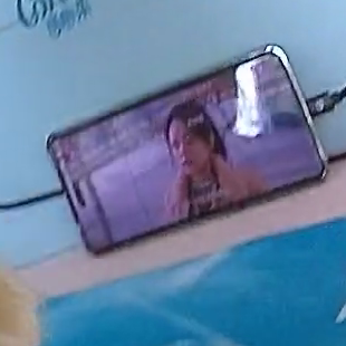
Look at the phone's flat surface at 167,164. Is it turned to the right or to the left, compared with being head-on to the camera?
left

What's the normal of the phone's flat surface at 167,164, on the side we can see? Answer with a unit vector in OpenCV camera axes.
(-0.15, 0.04, -0.99)

